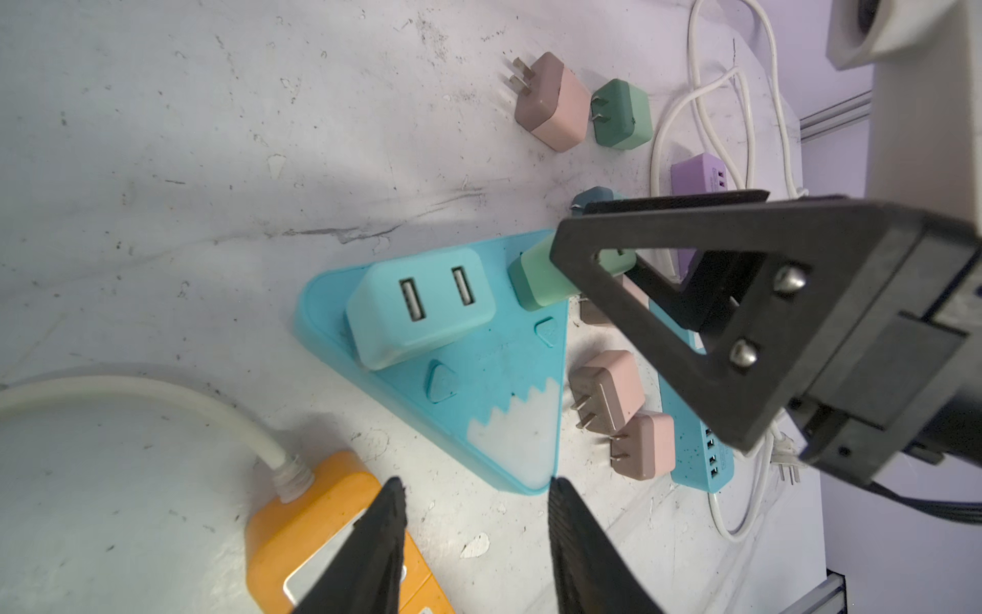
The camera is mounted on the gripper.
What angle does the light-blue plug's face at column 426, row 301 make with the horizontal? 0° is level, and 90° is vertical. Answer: 8°
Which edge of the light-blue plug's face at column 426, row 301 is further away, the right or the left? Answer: right
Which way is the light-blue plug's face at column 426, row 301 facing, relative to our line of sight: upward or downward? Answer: up
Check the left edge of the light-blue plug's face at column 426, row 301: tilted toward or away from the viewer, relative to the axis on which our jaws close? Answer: toward
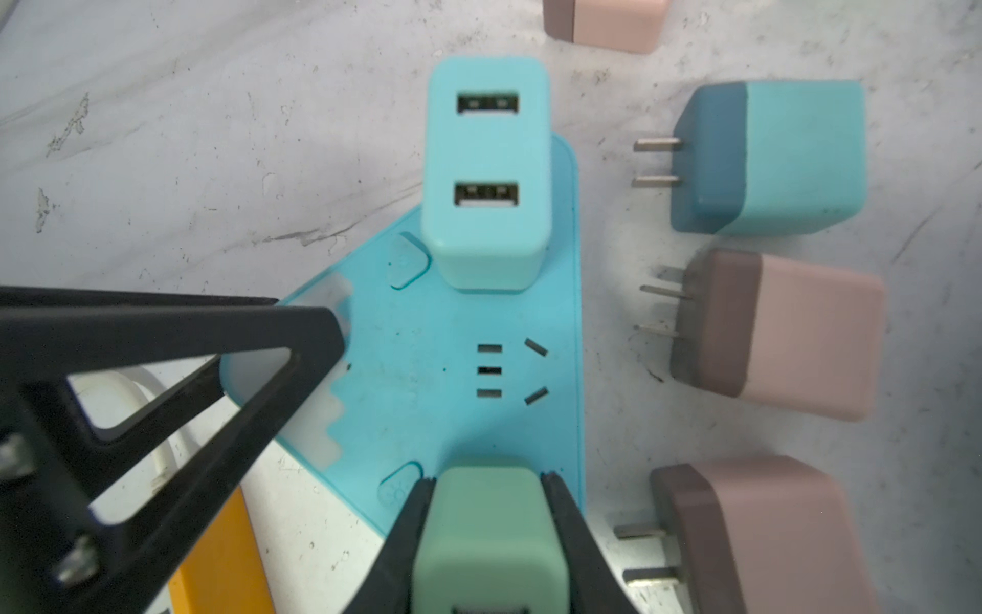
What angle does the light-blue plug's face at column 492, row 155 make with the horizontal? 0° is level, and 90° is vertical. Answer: 10°
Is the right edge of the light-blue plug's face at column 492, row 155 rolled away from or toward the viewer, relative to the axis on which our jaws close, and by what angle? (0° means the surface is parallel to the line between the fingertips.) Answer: 4° toward
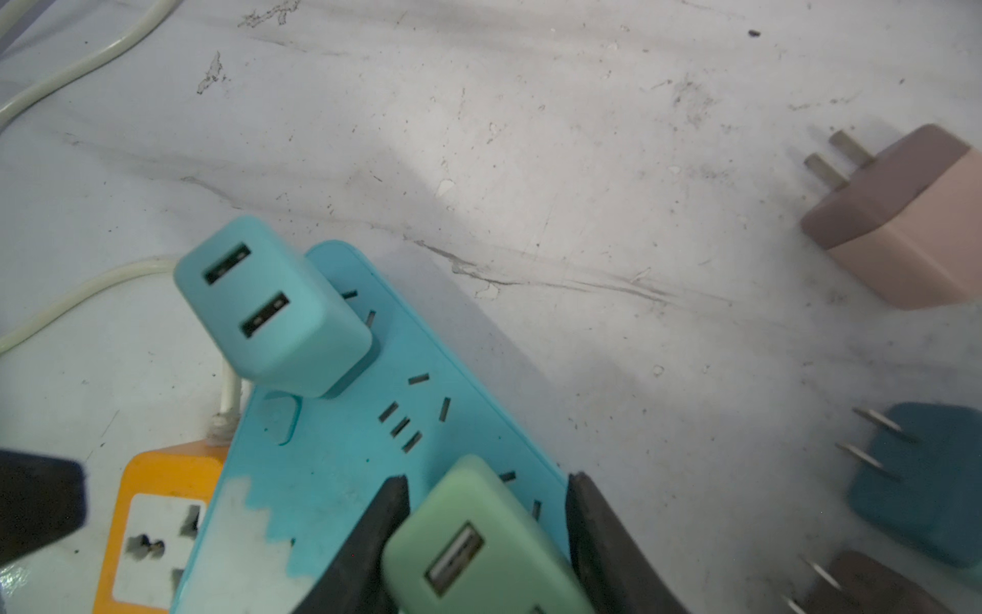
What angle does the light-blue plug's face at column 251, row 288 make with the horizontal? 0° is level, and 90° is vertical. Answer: 7°
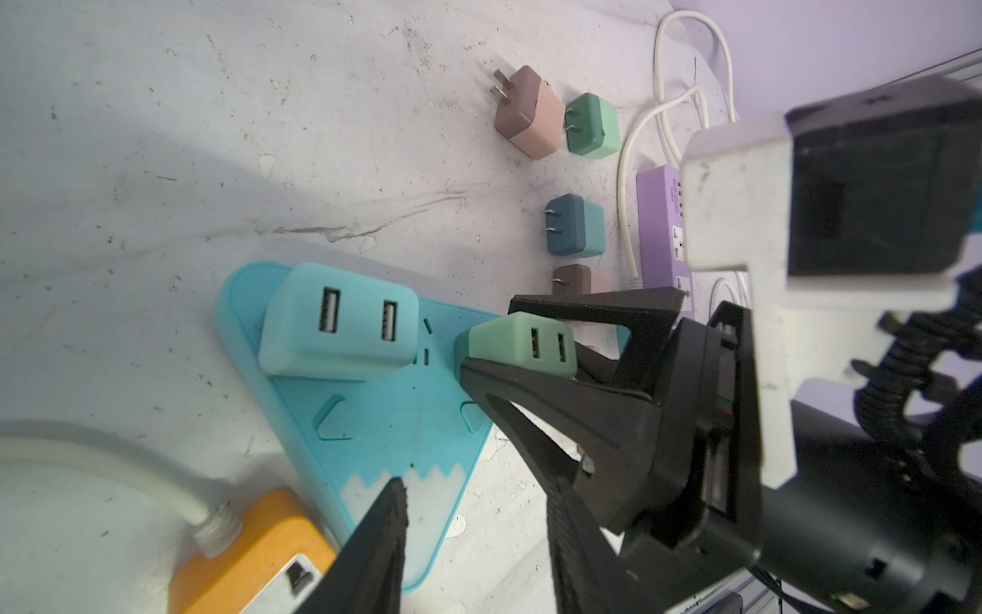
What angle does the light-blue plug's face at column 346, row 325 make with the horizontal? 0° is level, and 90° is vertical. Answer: 4°
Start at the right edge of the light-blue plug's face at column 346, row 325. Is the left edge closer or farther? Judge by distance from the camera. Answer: closer
